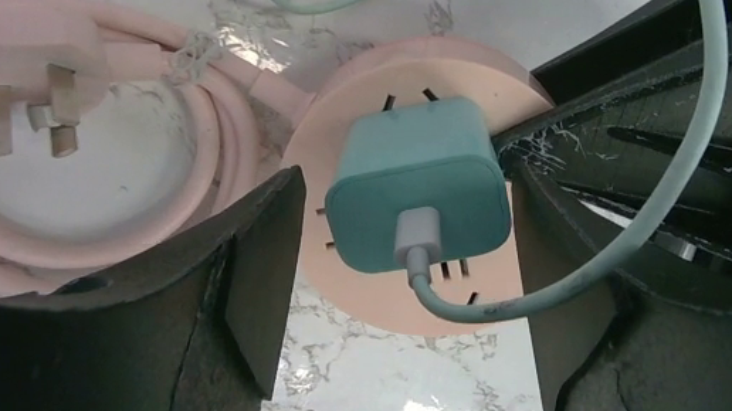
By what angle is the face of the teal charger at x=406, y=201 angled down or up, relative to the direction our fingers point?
up by 38°
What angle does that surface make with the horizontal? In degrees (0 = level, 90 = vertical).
30°
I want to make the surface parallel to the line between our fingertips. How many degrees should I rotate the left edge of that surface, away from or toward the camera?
turn it toward the camera by 1°
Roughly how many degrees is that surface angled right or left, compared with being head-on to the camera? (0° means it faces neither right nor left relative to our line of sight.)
left by 2°
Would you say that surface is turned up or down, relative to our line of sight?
down
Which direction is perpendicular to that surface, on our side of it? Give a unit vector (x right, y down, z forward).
[-0.10, 0.38, -0.92]
